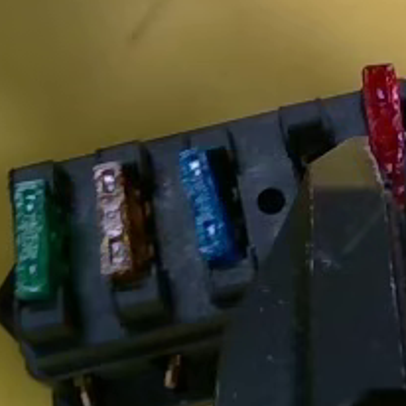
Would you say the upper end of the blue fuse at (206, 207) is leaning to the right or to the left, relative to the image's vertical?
to the left

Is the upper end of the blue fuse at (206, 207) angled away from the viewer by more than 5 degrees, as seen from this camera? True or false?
true

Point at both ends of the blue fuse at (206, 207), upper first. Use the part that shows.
(189, 148) and (224, 267)

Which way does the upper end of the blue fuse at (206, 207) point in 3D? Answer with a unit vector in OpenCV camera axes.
x=-0.26, y=-0.86, z=0.45

